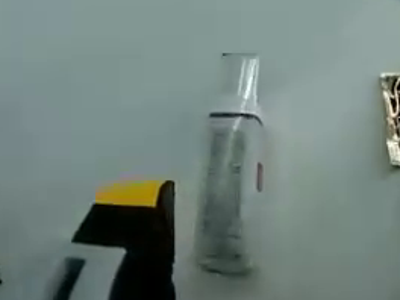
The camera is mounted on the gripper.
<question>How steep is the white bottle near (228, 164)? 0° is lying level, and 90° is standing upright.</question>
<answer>1°</answer>
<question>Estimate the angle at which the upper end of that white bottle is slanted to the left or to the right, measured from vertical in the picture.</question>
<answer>To the right by 7°</answer>
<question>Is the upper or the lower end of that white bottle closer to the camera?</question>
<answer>The lower end</answer>
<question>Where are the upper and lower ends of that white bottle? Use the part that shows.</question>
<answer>(245, 52) and (218, 274)</answer>
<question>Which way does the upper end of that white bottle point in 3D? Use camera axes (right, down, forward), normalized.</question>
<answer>[0.18, -0.95, 0.26]</answer>
